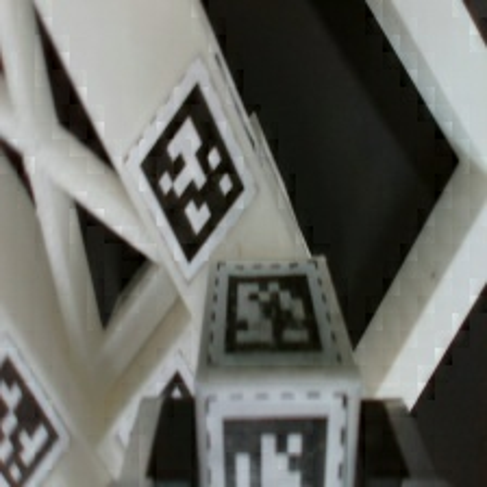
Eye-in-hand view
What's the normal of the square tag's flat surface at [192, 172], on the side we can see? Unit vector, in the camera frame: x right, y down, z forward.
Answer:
[0.03, 0.29, -0.96]
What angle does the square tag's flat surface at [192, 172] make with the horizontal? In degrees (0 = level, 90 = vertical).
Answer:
2 deg
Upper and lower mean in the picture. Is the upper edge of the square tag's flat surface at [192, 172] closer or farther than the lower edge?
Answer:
closer
